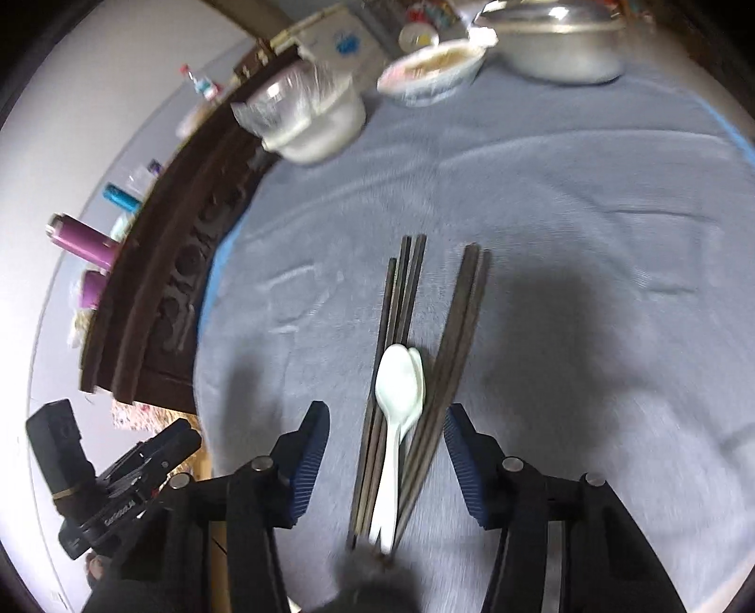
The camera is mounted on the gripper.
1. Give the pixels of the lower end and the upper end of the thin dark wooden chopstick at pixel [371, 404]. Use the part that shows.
[348, 548] and [394, 258]
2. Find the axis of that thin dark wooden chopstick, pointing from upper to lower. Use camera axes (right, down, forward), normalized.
x=-0.15, y=0.91, z=-0.38
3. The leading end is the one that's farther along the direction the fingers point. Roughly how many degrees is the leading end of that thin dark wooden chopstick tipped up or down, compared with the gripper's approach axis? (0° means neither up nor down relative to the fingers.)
58° up
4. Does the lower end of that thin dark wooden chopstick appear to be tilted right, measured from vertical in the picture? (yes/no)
no
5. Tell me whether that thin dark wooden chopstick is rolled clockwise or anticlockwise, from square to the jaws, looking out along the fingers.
clockwise
